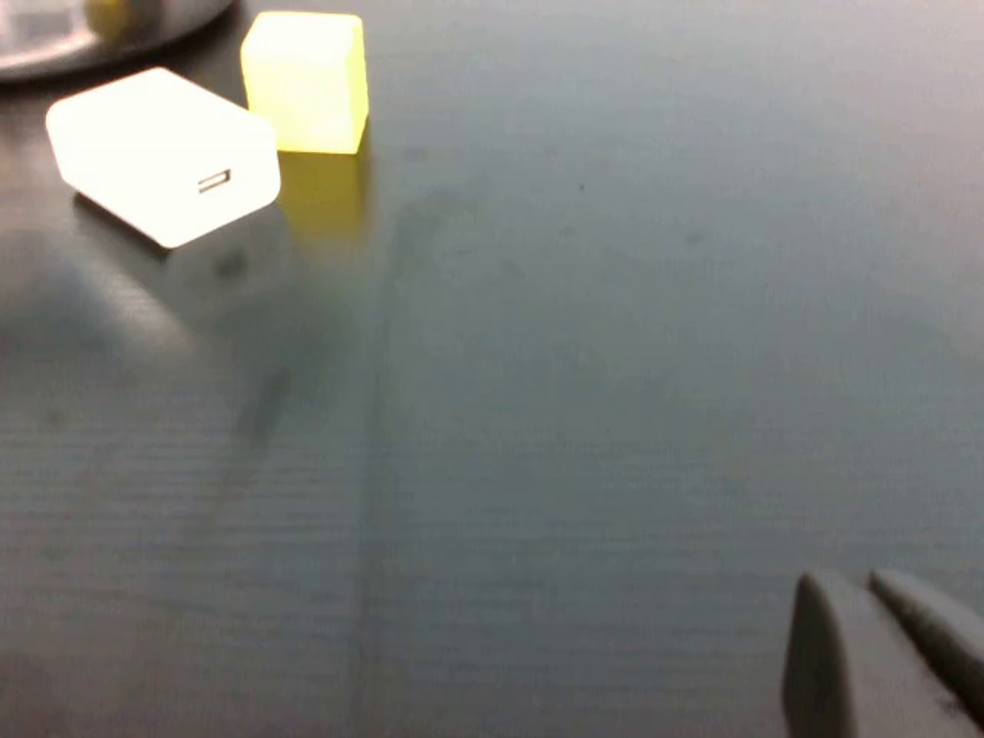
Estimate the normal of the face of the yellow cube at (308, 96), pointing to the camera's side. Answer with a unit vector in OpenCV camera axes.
[-0.12, 0.67, -0.73]
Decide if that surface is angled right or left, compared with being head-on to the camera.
Left
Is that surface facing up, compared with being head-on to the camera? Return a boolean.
False
